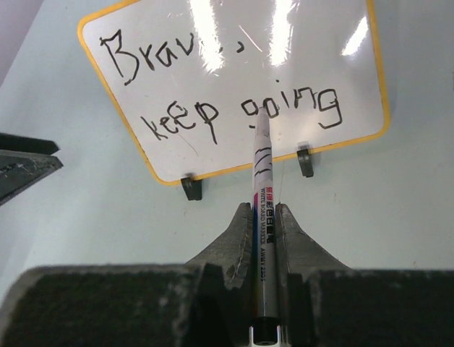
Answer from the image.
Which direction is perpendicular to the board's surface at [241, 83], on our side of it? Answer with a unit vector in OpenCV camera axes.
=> [-0.22, 0.51, -0.83]
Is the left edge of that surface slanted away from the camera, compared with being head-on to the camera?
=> Yes.
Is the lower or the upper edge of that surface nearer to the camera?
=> The upper edge.
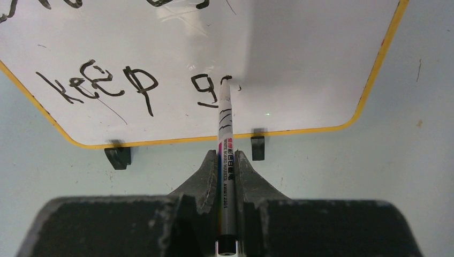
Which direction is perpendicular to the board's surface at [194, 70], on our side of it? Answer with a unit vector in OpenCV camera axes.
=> [0.01, 0.73, -0.68]
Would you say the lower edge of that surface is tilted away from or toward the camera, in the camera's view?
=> Away.
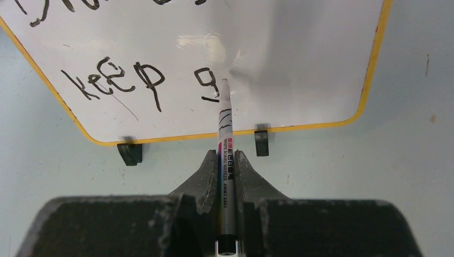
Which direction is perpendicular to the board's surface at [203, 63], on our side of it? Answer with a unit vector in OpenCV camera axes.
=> [-0.06, 0.66, -0.75]
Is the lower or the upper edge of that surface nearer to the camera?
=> The upper edge.
